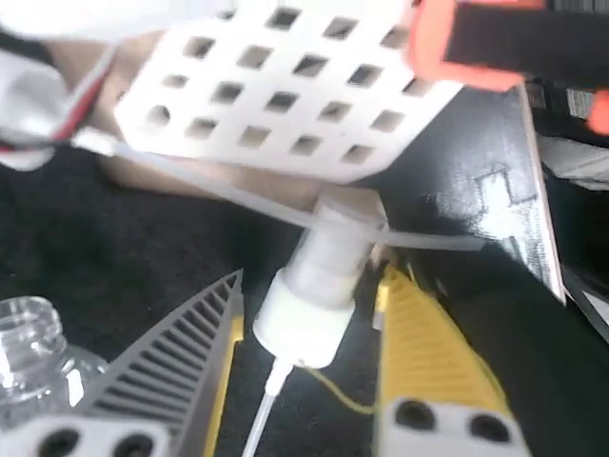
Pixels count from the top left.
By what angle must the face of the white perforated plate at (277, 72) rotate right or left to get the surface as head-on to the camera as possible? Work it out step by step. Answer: Normal (right, down, forward): x=-0.01, y=0.43, z=-0.90
Result: turn it 4 degrees right
